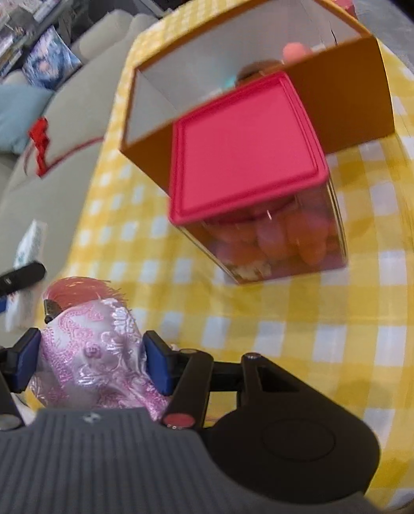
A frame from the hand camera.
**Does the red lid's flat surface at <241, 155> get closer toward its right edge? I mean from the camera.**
Yes.

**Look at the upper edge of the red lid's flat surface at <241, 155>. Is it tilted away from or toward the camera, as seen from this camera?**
Away from the camera.

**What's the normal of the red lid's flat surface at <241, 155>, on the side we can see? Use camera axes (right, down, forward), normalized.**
[-0.48, -0.41, -0.78]

